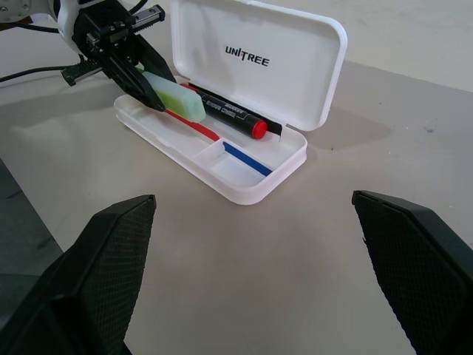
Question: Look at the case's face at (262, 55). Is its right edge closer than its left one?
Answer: Yes

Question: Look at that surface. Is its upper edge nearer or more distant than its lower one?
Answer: Nearer

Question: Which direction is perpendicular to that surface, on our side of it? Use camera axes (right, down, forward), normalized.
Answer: x=-0.68, y=0.40, z=-0.61

